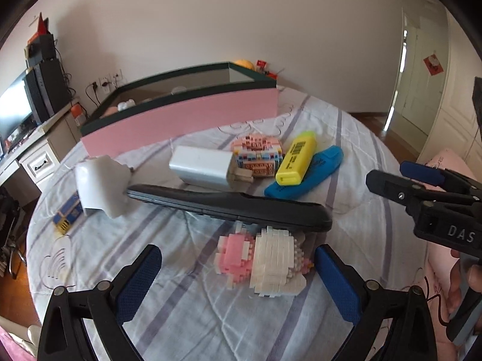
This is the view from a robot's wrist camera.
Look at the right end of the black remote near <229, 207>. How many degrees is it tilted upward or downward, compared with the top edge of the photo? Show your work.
Ends: right <332, 221>; left <127, 189>
Result: 9° downward
